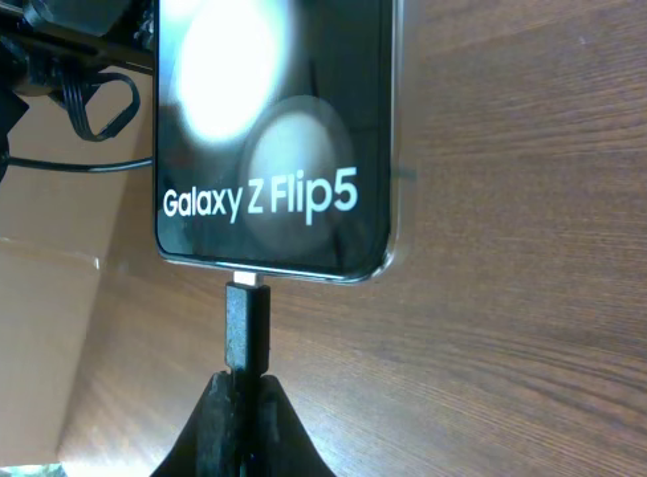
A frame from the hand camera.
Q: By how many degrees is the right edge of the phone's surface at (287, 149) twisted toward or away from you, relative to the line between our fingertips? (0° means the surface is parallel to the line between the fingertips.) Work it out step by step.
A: Normal (right, down, forward): [-0.53, 0.00, -0.85]
Line between the fingertips: [0.99, 0.01, 0.16]
Result: Toward by 41 degrees.
